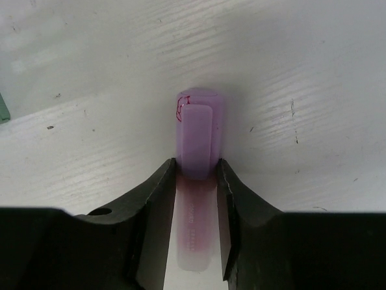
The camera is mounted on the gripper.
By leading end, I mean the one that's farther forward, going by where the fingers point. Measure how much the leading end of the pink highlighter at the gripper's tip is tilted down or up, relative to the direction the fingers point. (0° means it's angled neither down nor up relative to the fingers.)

63 deg up

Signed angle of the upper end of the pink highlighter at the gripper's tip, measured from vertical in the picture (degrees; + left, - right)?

-2

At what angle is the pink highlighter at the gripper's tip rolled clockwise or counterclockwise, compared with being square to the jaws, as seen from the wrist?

2 deg clockwise

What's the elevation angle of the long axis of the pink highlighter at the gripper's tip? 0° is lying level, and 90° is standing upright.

2 deg

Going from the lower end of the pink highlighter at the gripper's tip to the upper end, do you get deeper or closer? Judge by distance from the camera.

closer

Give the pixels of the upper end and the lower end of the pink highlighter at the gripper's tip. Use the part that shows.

(199, 88) and (194, 270)

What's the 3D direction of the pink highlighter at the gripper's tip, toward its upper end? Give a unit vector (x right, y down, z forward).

[0.02, -0.90, -0.43]

